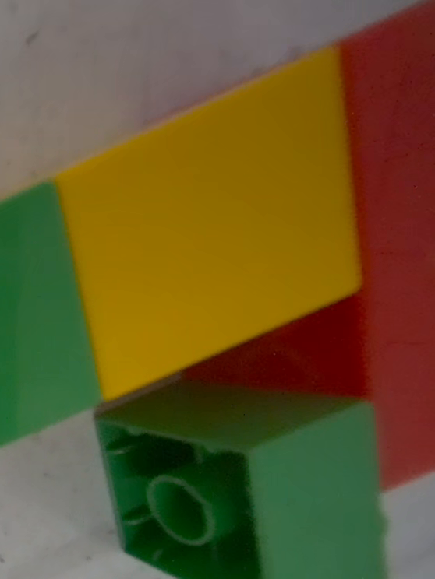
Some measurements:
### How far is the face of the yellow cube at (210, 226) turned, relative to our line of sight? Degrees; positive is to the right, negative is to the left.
44

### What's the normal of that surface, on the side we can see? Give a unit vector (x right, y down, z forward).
(0.71, 0.02, -0.71)

